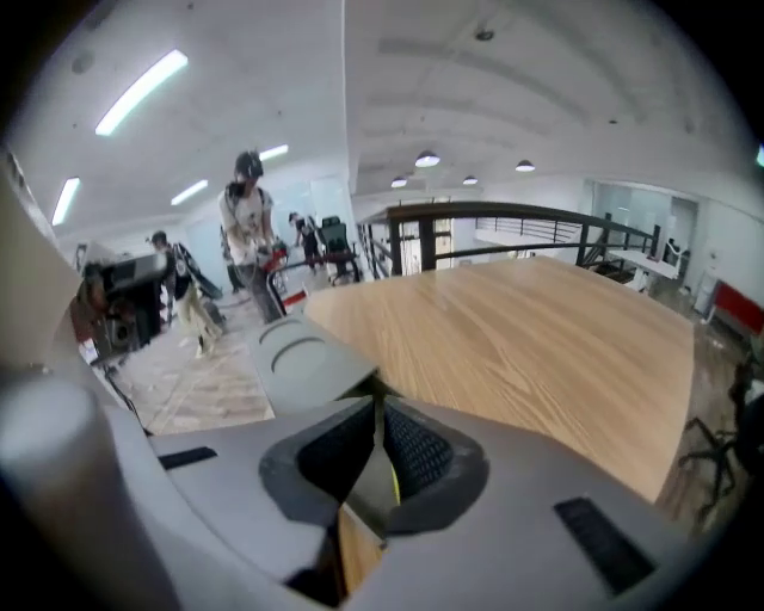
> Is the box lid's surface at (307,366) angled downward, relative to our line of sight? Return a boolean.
False
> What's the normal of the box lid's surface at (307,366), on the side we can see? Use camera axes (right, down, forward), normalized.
x=-0.13, y=-0.88, z=-0.46
